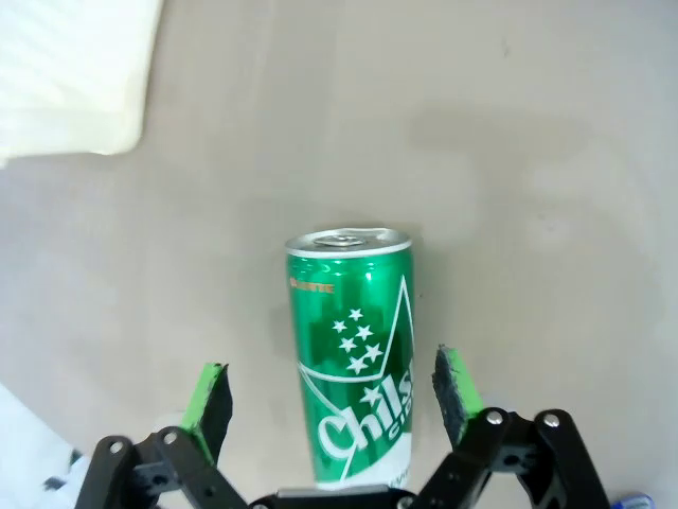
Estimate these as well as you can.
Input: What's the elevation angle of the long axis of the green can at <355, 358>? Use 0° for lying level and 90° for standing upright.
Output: 4 deg.
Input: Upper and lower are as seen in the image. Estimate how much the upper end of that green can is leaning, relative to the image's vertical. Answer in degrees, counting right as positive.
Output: -2
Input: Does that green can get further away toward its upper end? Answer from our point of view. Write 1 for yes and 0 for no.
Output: 0
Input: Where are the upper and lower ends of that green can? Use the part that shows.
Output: <351, 228> and <359, 489>
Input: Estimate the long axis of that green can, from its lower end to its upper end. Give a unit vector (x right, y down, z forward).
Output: x=-0.04, y=-0.98, z=-0.17
